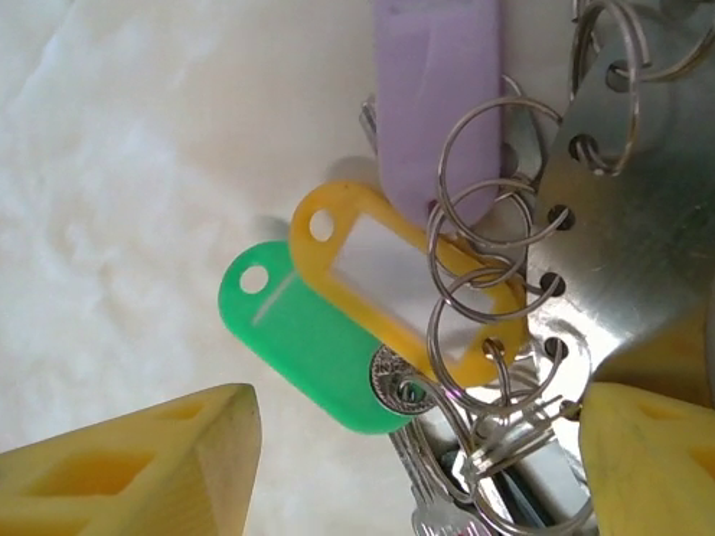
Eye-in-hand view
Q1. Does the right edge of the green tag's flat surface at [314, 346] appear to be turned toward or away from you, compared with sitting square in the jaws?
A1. toward me

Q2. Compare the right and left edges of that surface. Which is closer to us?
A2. the right edge

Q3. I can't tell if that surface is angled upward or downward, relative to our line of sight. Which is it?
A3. downward

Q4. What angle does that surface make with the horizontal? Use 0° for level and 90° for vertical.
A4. 24°

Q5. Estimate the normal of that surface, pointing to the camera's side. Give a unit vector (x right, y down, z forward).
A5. (-0.31, 0.07, -0.95)

